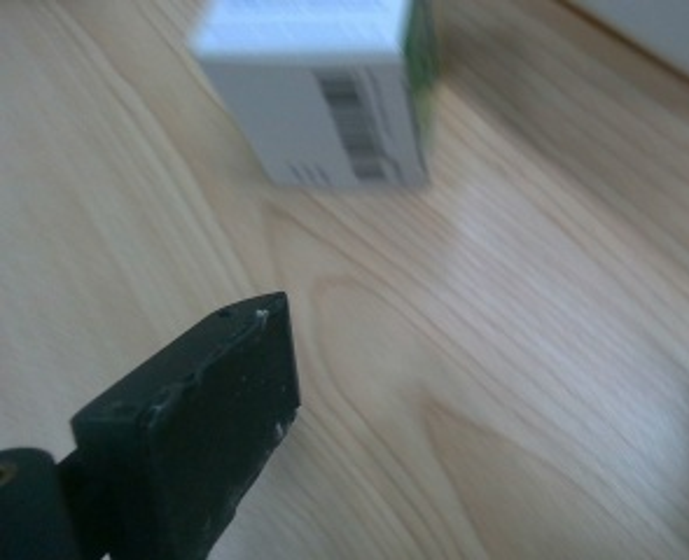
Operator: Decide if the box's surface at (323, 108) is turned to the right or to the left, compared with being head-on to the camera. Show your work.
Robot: Normal (right, down, forward): x=-0.14, y=0.89, z=-0.43
Result: left
